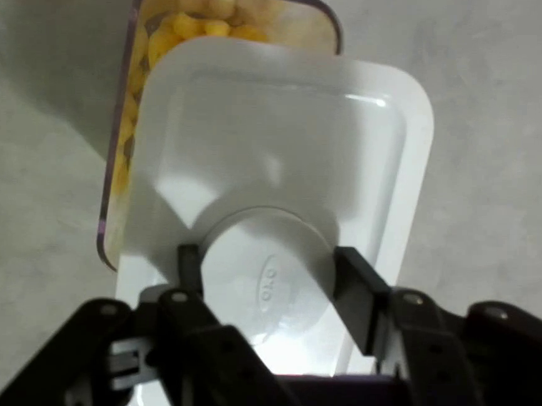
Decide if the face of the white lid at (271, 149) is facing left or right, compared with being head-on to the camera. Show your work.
Normal (right, down, forward): (0.30, 0.13, -0.94)
Result: right
